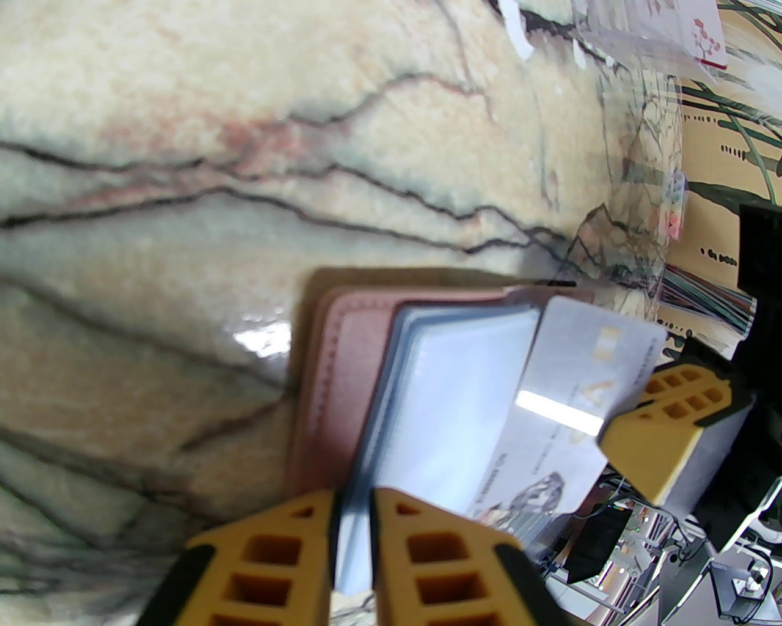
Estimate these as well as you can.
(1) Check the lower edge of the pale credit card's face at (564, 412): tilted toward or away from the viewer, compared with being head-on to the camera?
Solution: Away.
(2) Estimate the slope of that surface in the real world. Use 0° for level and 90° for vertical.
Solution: 47°.
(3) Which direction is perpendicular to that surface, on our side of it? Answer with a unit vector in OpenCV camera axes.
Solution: [-0.05, 0.32, -0.94]
